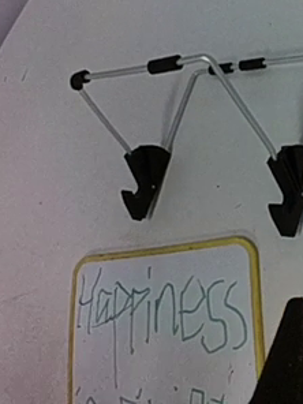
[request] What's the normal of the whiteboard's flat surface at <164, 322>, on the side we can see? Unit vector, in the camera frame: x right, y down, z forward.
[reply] (-0.61, -0.34, -0.72)
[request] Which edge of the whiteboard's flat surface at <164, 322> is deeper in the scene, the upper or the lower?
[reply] The upper edge
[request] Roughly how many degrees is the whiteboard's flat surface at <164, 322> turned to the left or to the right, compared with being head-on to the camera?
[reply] To the left by 38 degrees
